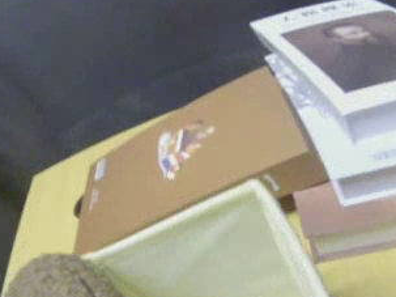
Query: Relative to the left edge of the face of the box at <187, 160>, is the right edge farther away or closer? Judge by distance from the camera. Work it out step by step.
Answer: Normal (right, down, forward): x=-0.59, y=-0.64, z=-0.49
Result: closer
